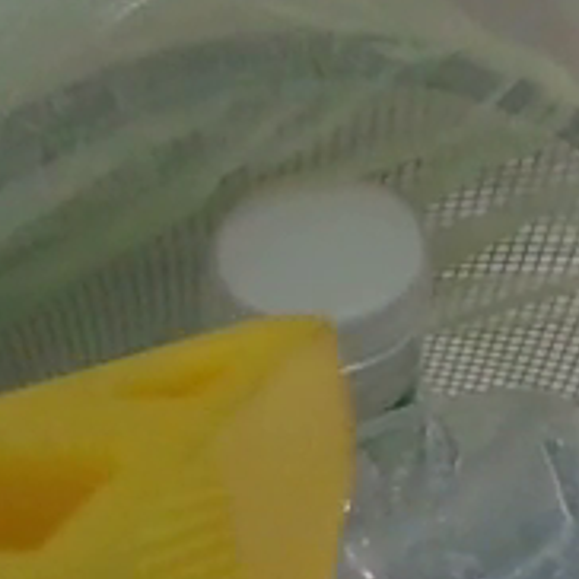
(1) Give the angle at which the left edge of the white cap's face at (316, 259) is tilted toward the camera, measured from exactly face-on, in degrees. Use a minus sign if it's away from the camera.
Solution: 13
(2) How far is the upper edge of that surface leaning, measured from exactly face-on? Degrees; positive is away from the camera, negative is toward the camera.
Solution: 30
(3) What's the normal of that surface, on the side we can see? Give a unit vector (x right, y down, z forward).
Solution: (0.18, -0.47, -0.86)
